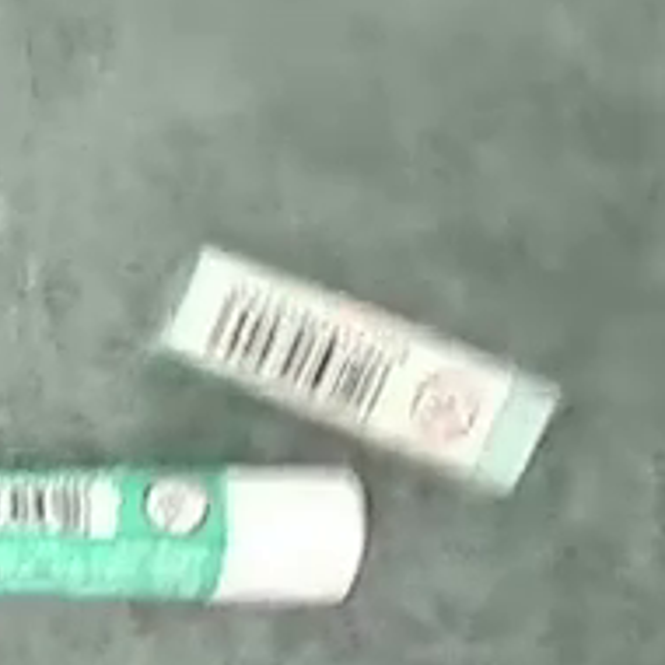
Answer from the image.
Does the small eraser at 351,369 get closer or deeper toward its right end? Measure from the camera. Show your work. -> Ends: right 539,445; left 175,297
Axis, left to right (right, down, forward): x=0.88, y=0.40, z=0.26
Result: Deeper.
